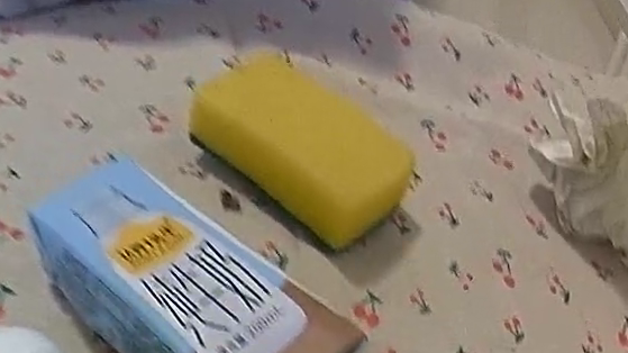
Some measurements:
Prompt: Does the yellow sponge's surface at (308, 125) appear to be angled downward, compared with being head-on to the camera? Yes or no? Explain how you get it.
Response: Normal (right, down, forward): (0.24, -0.72, -0.65)
Result: No.

